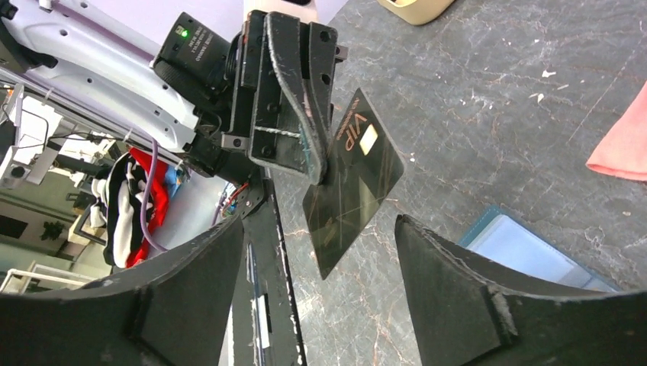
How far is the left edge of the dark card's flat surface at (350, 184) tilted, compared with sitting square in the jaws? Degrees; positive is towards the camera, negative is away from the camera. -58
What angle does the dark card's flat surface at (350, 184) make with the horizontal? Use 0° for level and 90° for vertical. 22 degrees
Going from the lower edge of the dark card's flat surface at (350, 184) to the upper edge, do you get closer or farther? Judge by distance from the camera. farther
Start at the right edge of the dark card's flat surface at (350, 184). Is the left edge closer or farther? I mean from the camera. farther
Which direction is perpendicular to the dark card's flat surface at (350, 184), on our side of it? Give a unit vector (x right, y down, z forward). x=-0.85, y=-0.09, z=-0.52
